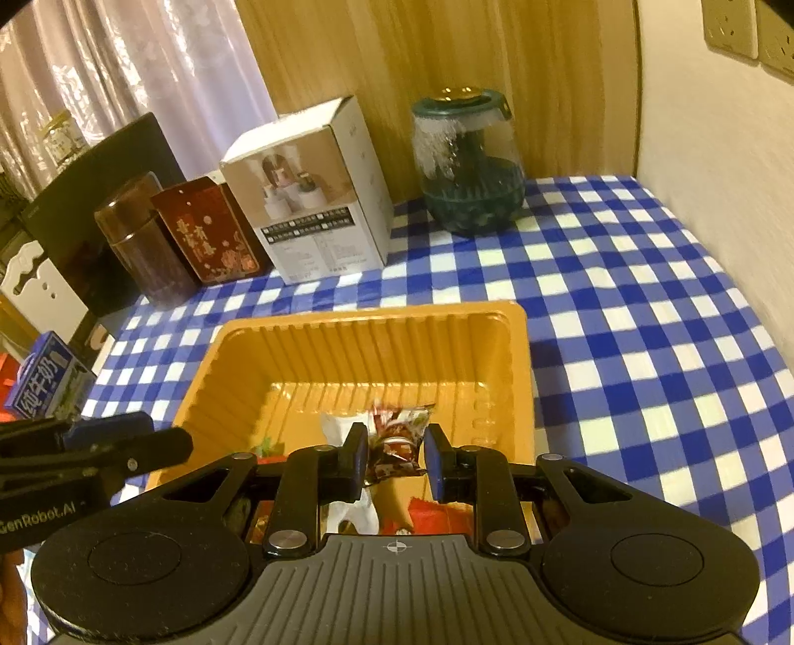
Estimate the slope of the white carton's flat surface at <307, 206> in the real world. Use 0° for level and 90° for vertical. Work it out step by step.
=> Normal (right, down, forward): x=-0.08, y=0.74, z=-0.67
Up: x=-0.22, y=-0.67, z=-0.71
Result: 90°.
